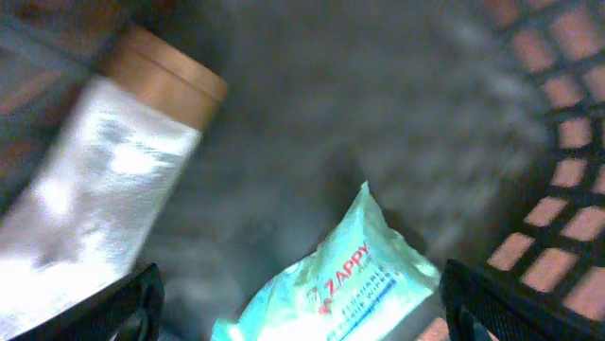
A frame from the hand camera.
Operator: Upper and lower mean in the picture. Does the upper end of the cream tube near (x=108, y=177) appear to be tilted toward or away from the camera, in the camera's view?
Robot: Toward.
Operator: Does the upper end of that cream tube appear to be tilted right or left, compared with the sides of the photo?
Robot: Right.
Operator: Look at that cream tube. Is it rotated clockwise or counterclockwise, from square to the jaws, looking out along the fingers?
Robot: Clockwise.
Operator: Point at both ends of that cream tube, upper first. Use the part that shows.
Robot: (x=180, y=51) and (x=14, y=340)
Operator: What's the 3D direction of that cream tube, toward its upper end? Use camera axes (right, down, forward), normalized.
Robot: [0.54, -0.84, -0.09]
